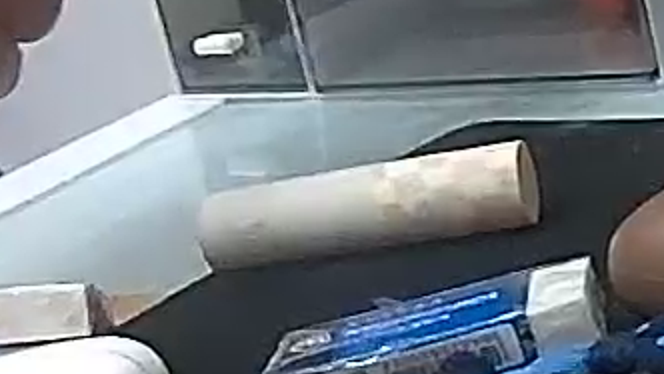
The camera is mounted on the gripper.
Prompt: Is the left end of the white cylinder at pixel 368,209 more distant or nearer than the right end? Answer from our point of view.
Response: More distant.

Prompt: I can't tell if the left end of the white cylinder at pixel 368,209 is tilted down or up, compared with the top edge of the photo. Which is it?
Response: Down.

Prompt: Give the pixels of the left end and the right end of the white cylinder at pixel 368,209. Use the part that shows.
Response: 199,234 and 537,182

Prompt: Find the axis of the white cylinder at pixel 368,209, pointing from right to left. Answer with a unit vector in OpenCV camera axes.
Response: [-0.92, 0.15, 0.36]

